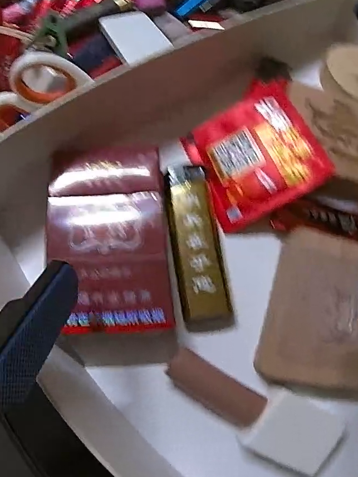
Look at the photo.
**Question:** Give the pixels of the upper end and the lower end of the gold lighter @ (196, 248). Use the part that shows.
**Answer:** (185, 164) and (208, 330)

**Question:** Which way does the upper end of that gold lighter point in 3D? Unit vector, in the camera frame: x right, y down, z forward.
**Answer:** (-0.11, -0.95, 0.30)

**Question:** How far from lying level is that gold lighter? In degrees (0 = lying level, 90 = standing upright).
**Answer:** 2°

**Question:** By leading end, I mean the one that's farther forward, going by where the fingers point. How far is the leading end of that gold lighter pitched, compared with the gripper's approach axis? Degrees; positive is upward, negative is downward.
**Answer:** 46

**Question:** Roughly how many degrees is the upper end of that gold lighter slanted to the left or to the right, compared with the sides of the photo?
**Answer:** 8° to the left

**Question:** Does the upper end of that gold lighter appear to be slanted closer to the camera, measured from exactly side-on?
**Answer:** No

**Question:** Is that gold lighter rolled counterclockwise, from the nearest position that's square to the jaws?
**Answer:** Yes

